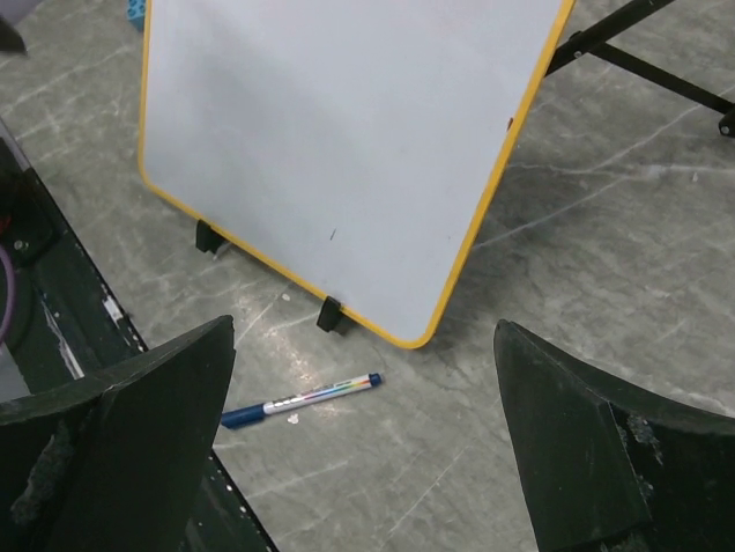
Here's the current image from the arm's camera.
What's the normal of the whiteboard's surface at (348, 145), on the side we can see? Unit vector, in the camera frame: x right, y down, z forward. x=-0.53, y=0.26, z=-0.80
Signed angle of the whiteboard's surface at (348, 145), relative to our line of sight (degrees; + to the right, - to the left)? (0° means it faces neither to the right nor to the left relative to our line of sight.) -35
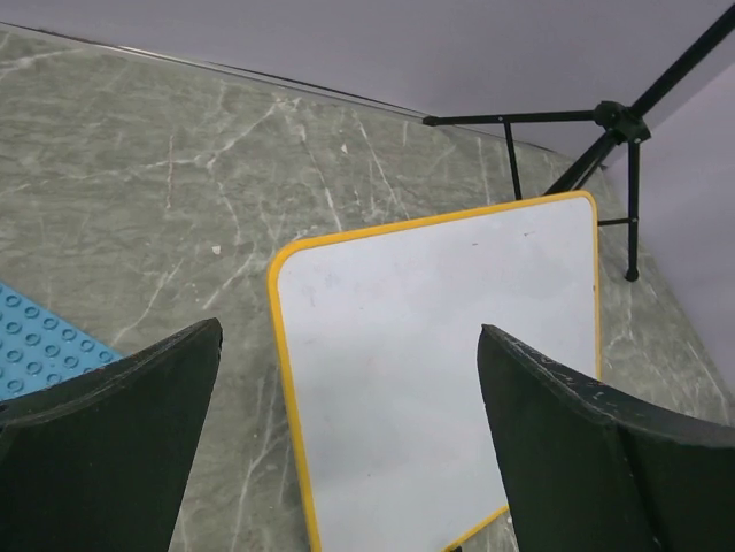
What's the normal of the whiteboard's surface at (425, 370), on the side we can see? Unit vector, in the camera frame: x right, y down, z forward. x=0.55, y=0.09, z=-0.83
